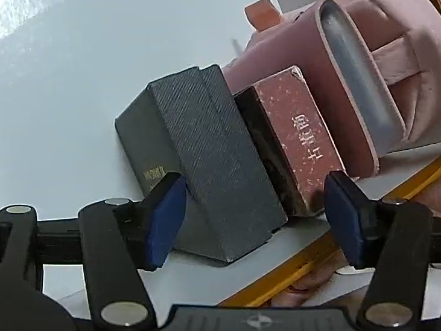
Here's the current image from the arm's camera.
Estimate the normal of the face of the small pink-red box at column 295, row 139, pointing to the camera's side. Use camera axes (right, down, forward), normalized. [0.31, -0.12, -0.94]
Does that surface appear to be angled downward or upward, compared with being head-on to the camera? Upward
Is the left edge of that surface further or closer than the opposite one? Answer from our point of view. Closer
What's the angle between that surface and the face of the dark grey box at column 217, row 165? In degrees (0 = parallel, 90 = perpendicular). 3°
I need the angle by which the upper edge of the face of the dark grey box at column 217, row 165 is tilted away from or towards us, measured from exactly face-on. 8° away from us
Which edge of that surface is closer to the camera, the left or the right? The left edge
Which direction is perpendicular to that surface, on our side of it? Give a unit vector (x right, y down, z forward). [0.35, -0.13, -0.93]
